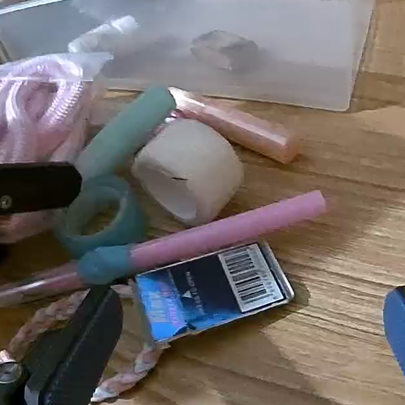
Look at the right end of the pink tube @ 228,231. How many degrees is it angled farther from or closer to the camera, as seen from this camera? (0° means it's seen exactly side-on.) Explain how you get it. Ends: right 325,200; left 131,261
Axis, left to right (right, down, forward): (0.95, -0.30, -0.07)
Result: Closer by 2 degrees.
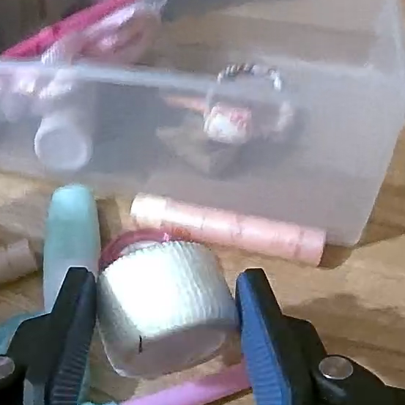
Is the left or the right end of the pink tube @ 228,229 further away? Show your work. Ends: right 324,251; left 131,205
Axis, left to right (right, down, forward): (0.95, 0.22, -0.24)
Result: Left.
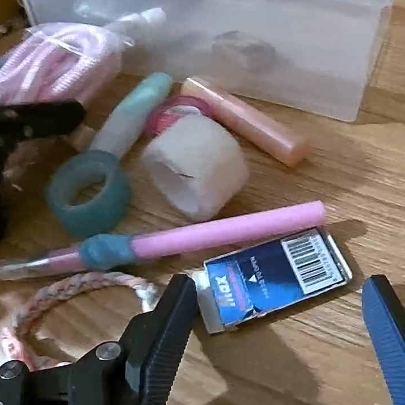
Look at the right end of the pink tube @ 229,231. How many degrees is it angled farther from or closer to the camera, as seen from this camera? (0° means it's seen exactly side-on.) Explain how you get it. Ends: right 326,212; left 131,249
Axis, left to right (right, down, forward): (0.98, -0.19, -0.11)
Result: Closer by 3 degrees.
